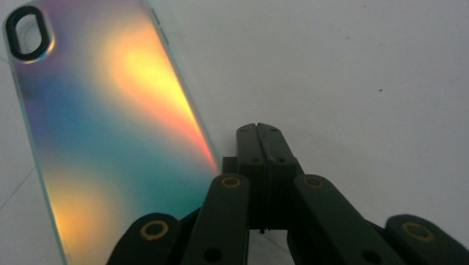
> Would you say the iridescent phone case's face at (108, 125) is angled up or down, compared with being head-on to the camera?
up
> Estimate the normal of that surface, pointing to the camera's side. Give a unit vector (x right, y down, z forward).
(-0.01, -0.19, -0.98)
